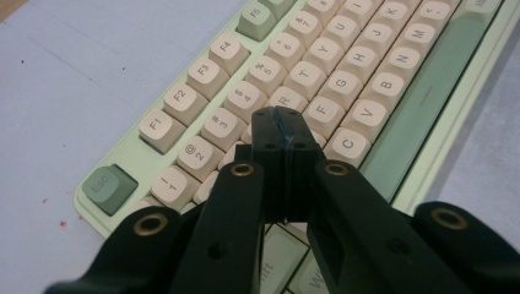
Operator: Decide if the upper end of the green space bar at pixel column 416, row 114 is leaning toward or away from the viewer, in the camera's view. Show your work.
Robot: Ends: upper column 473, row 18; lower column 371, row 191
Axis, lower to upper (right, down, forward): x=0.58, y=-0.78, z=0.24
Result: Away
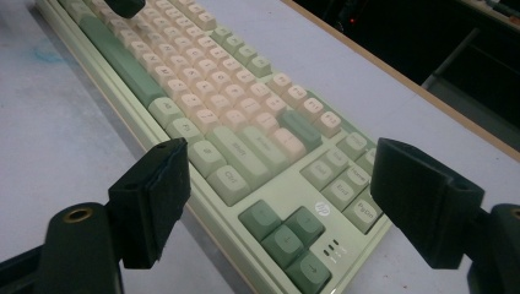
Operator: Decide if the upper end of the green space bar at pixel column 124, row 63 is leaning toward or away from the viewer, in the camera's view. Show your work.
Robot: Ends: upper column 83, row 17; lower column 158, row 102
Axis, lower to upper (right, down, forward): x=-0.66, y=-0.66, z=0.36
Result: Away
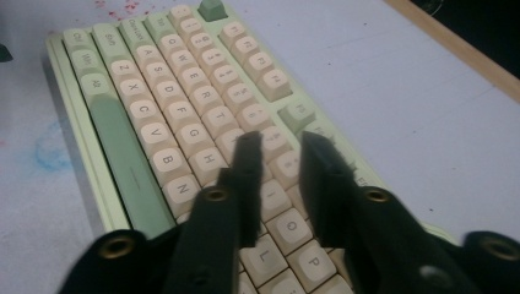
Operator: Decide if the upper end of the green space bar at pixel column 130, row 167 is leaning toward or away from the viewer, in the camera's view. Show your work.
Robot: Ends: upper column 103, row 96; lower column 156, row 235
Axis, lower to upper (right, down, forward): x=-0.50, y=-0.76, z=0.42
Result: Away
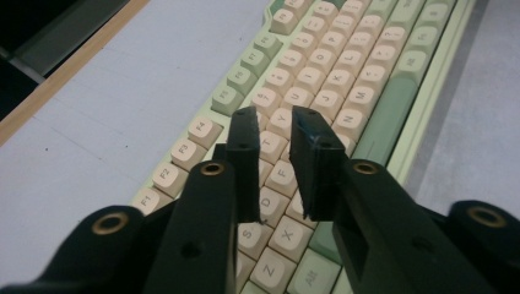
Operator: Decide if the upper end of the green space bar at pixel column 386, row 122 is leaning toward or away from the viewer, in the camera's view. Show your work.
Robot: Ends: upper column 407, row 77; lower column 367, row 163
Axis, lower to upper (right, down, forward): x=0.51, y=-0.80, z=0.32
Result: Away
